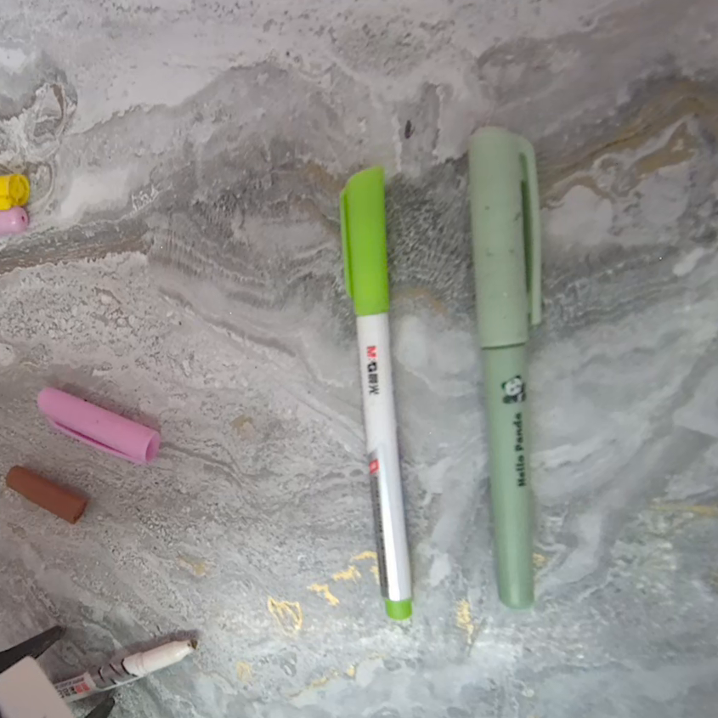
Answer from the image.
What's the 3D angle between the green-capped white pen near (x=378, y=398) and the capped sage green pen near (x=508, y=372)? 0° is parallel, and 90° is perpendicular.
2 deg.
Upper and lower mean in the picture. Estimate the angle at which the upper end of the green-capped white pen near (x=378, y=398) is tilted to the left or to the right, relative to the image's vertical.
5 deg to the left.
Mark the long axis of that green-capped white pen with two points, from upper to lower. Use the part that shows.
(x=357, y=172) and (x=399, y=620)
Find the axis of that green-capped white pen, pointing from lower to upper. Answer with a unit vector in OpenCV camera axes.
(-0.12, -0.99, -0.07)
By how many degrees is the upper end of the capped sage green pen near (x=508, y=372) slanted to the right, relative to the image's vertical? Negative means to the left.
-1
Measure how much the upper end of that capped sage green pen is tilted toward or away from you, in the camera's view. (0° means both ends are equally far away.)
8 deg toward me.
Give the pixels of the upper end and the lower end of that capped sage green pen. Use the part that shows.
(x=502, y=122) and (x=513, y=608)
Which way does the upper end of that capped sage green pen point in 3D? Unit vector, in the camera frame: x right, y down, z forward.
(-0.09, -0.99, -0.08)
